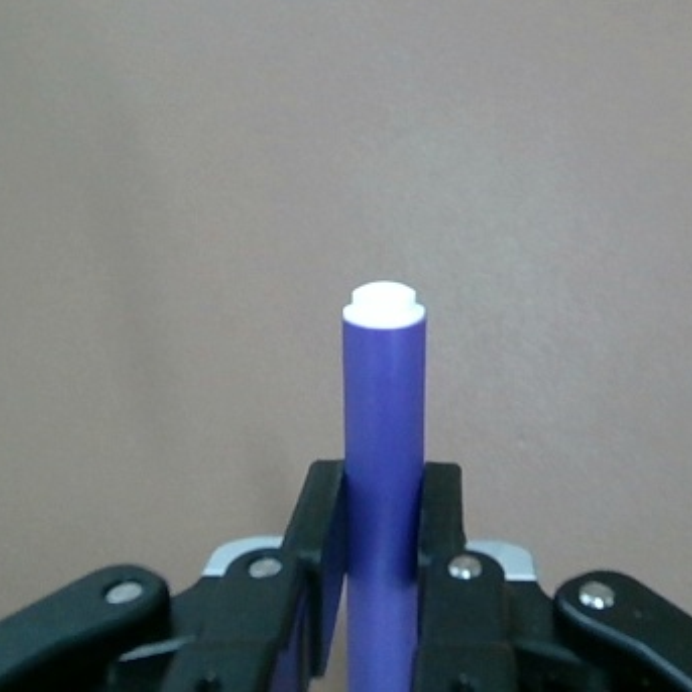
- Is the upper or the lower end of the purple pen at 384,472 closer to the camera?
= Upper
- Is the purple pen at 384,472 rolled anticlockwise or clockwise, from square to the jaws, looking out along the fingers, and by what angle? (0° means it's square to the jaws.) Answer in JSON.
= {"direction": "clockwise", "degrees": 3}
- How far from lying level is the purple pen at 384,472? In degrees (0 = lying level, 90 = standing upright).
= 29 deg
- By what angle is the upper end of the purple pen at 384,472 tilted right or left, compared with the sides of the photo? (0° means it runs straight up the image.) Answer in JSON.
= {"direction": "right", "degrees": 1}
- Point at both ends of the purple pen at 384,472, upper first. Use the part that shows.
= 387,283 and 381,691
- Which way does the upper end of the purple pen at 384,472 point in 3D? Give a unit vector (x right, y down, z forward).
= [0.00, -0.94, -0.34]
